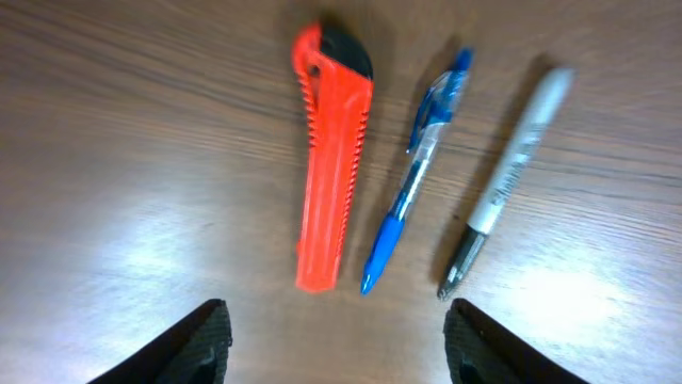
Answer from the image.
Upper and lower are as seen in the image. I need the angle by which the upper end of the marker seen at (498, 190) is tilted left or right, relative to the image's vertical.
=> right by 28 deg
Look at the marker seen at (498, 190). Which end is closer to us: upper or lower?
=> upper
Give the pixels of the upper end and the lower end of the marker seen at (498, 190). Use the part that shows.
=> (564, 67) and (440, 299)
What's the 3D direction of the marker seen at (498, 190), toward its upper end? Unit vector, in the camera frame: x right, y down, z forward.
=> (0.31, -0.88, -0.37)
